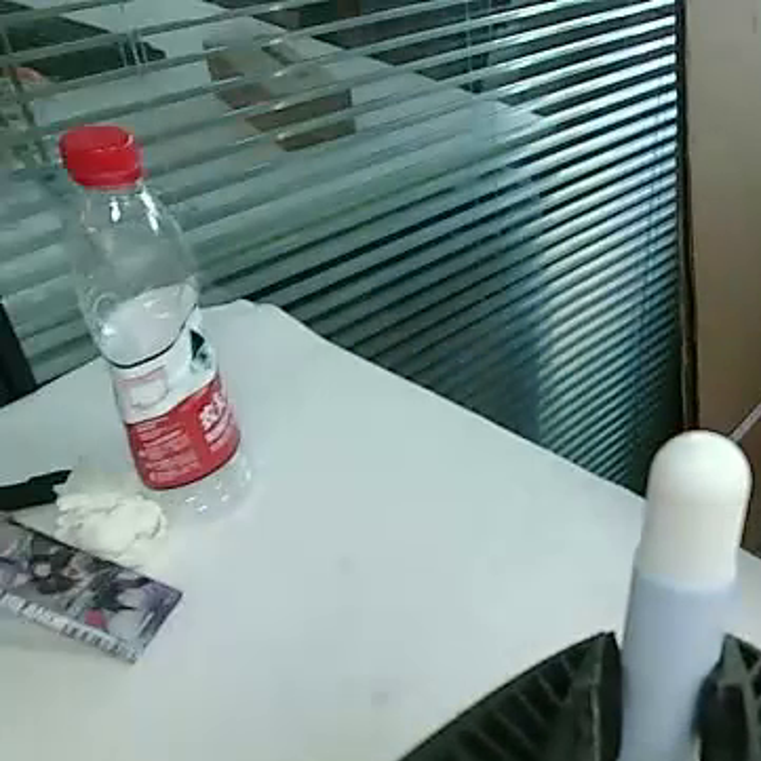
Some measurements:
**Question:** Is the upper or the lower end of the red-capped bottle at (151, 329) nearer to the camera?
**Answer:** upper

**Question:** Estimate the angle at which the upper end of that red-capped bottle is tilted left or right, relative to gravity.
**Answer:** 1 deg right

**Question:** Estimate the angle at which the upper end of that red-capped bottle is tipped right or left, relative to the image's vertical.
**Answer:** 17 deg left

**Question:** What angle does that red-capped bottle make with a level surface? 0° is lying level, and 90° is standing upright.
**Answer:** 79 deg

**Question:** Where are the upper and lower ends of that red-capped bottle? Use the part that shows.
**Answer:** (91, 127) and (207, 513)

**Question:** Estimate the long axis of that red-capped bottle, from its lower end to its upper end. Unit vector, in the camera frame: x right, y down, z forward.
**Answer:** (-0.13, -0.90, -0.42)

